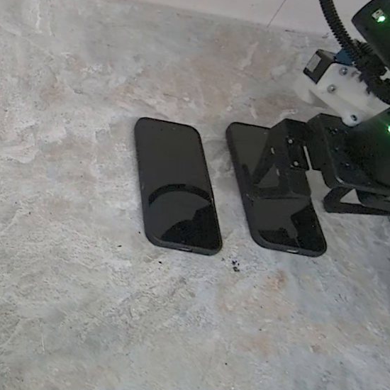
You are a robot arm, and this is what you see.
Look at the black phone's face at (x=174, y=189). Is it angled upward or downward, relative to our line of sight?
Up.
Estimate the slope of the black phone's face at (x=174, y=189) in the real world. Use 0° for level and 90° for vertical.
0°.
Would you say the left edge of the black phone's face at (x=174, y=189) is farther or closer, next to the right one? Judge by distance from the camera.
Closer.
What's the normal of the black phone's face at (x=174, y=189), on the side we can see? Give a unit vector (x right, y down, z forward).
x=0.46, y=-0.54, z=-0.71
